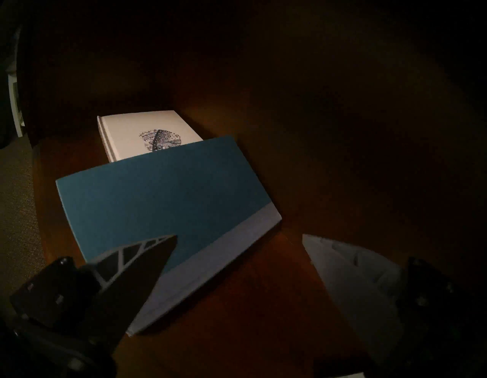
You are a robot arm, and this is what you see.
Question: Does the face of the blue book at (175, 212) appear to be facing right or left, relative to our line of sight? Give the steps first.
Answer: Normal (right, down, forward): x=0.52, y=-0.42, z=-0.74
Result: Right

